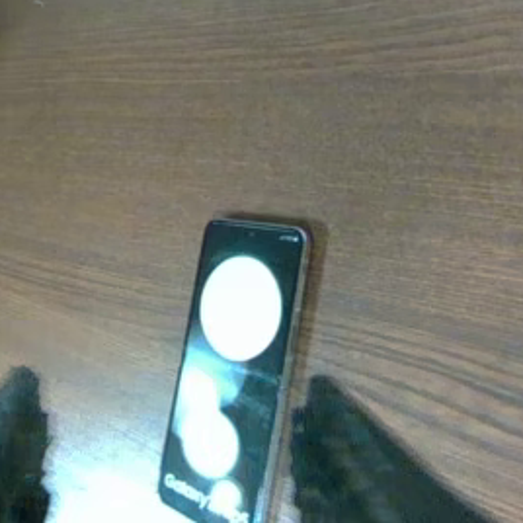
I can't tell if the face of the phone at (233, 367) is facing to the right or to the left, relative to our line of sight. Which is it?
Left.
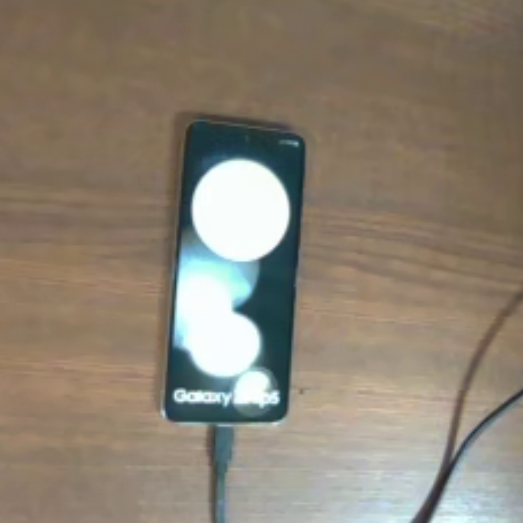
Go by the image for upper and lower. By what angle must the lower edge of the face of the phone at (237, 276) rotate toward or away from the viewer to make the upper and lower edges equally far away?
0 degrees.
